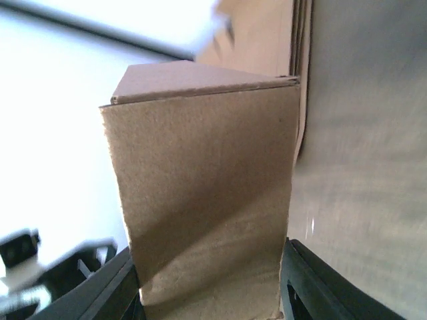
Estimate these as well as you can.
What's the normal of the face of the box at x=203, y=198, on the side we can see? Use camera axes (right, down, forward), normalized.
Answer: x=0.22, y=0.34, z=-0.91
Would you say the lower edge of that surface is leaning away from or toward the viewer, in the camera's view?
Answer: Away
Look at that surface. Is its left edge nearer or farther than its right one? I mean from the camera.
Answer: Nearer
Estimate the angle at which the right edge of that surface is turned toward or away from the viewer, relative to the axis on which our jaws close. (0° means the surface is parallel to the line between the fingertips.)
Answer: 13° away
